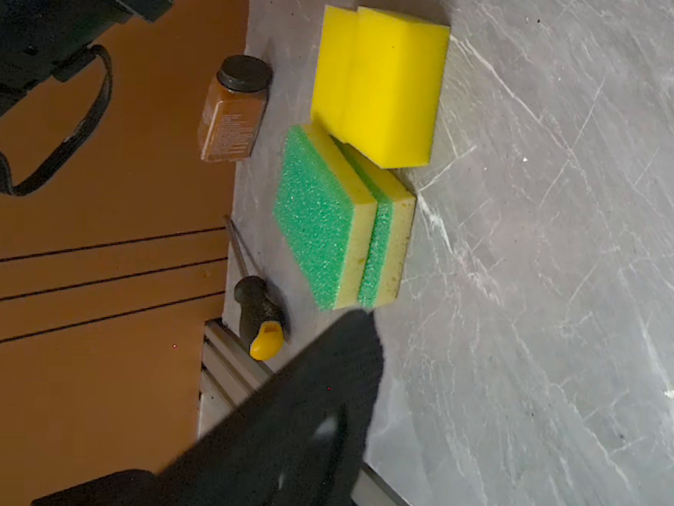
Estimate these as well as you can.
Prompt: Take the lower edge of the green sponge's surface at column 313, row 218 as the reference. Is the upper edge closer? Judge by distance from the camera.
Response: yep

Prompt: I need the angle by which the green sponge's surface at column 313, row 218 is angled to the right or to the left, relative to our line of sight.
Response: 70 degrees left

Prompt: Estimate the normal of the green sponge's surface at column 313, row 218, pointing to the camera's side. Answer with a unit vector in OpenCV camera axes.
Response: (-0.92, 0.14, -0.36)

